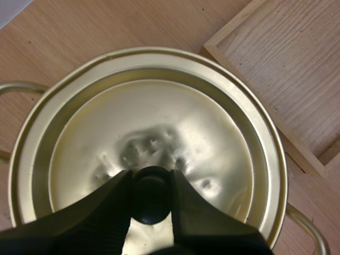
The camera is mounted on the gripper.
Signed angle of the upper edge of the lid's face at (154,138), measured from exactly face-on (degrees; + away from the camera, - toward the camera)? -5
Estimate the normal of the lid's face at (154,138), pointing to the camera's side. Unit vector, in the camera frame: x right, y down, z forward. (0.02, 0.03, -1.00)
